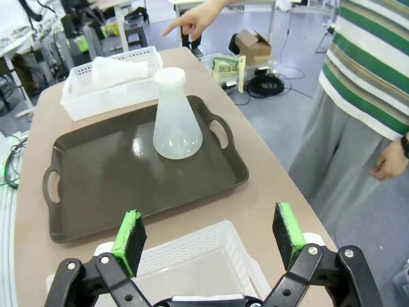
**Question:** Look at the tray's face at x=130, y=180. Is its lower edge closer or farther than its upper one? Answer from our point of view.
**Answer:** closer

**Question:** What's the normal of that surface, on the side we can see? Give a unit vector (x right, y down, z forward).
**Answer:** x=-0.03, y=-0.64, z=-0.77

